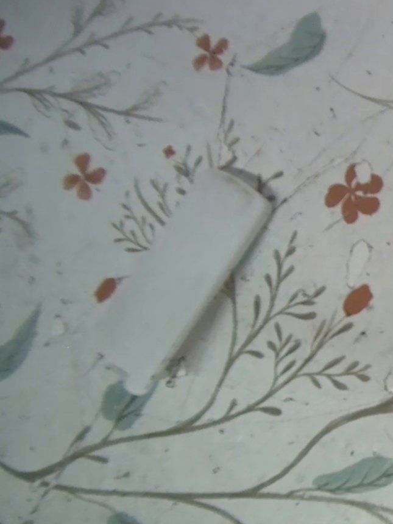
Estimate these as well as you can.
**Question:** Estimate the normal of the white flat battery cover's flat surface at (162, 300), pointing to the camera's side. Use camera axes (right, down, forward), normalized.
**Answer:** (-0.72, -0.35, -0.60)

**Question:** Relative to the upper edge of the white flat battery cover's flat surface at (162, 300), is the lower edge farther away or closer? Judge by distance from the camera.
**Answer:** closer

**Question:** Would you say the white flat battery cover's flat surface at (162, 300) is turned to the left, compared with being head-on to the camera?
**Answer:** yes

